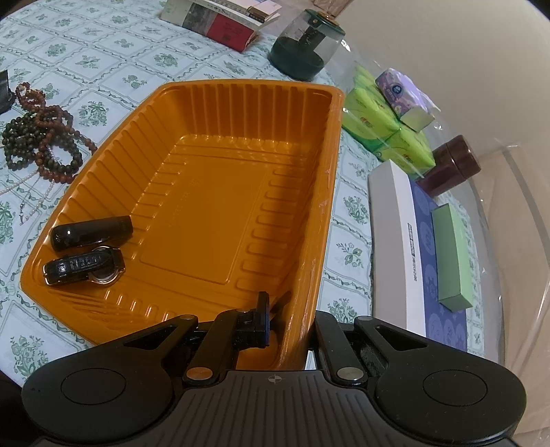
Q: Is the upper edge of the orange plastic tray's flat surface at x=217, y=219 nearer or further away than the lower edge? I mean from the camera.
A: Further away.
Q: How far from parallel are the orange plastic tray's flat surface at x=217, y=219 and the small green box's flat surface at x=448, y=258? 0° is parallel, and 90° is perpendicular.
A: 54 deg.
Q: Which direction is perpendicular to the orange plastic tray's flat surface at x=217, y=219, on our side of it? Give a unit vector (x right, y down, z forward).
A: x=-0.01, y=-0.55, z=-0.84
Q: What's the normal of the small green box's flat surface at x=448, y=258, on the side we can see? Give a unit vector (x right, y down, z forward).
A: x=-0.79, y=-0.49, z=-0.37
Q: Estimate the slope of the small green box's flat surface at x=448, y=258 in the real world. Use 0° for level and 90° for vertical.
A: 85 deg.
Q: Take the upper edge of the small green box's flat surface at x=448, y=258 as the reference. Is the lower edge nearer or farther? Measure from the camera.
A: Nearer.
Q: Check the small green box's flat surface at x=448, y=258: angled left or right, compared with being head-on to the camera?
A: Left.
